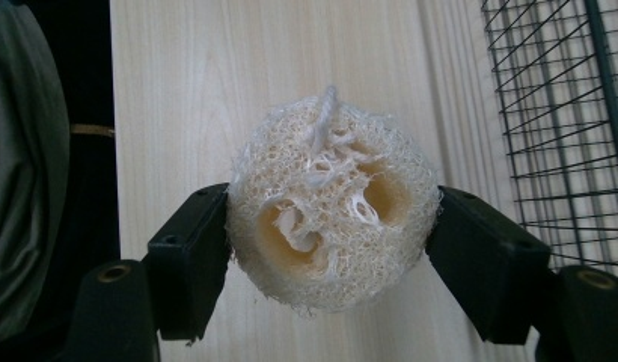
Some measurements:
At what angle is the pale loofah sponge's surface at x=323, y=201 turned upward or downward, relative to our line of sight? Downward by 13°.
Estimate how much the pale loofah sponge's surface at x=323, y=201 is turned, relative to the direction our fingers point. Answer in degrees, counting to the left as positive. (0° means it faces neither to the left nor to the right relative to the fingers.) 4
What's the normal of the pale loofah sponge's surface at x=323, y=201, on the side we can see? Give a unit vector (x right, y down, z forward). x=-0.02, y=0.17, z=-0.99
